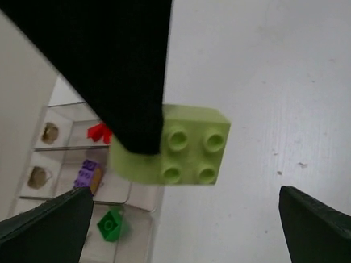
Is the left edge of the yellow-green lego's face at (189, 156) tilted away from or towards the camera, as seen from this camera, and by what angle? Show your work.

Normal (right, down, forward): [0.13, 0.33, -0.94]
Result: 11° towards

